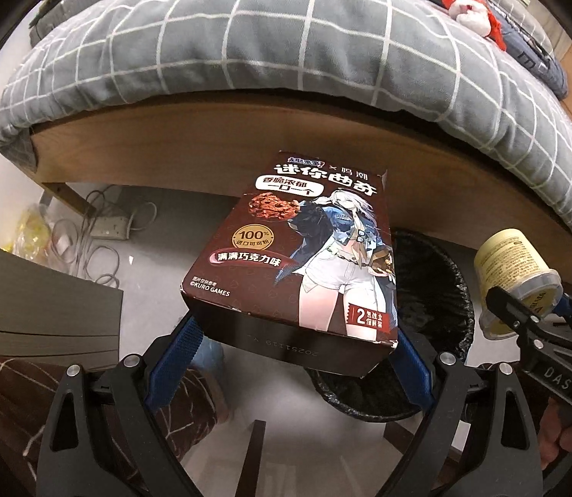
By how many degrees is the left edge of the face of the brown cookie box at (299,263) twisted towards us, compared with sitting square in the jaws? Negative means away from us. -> 3
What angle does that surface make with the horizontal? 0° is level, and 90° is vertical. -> 29°
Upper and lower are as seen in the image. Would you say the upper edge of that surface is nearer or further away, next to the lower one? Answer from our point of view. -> further away
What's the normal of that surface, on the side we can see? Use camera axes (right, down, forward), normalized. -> [0.06, -0.70, -0.71]
